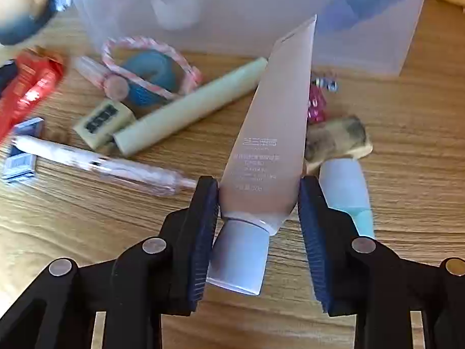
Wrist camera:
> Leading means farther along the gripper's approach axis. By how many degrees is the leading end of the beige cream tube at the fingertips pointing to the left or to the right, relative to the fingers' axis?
To the right by 17°.
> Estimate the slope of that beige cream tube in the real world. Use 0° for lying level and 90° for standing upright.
2°.
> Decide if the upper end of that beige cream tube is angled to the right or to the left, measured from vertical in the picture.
To the right.
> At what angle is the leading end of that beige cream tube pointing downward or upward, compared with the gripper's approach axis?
Upward by 36°.
